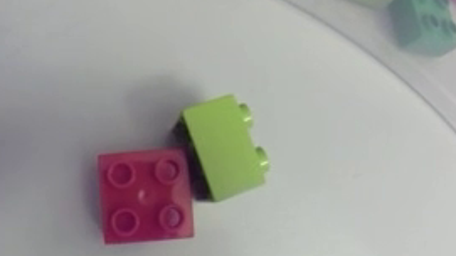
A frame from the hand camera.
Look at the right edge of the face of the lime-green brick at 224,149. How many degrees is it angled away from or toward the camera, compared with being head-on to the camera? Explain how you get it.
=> Normal (right, down, forward): x=0.26, y=-0.19, z=-0.95
Result: 14 deg away
